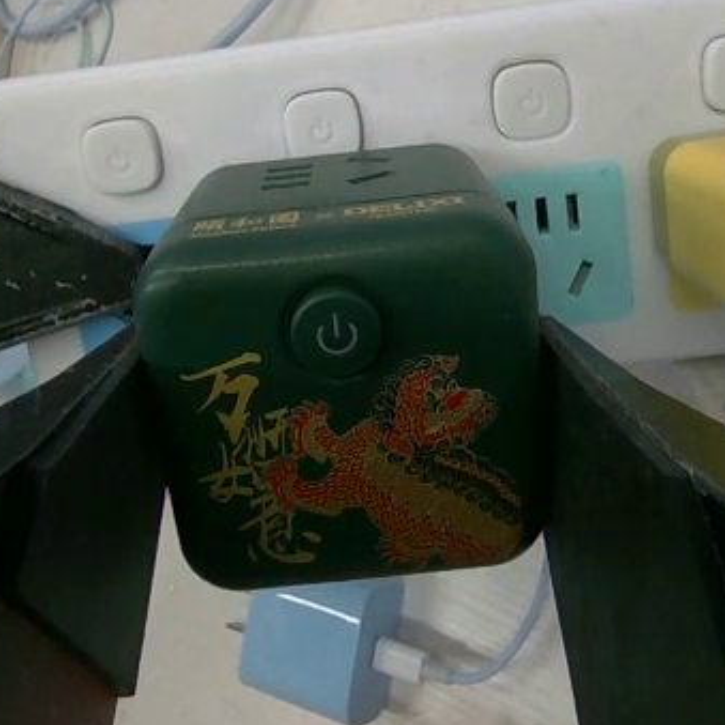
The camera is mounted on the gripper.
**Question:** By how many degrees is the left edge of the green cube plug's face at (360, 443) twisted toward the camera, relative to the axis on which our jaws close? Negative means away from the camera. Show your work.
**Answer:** Normal (right, down, forward): (0.02, 0.39, -0.92)
Line between the fingertips: (1.00, 0.00, 0.00)
Result: 1

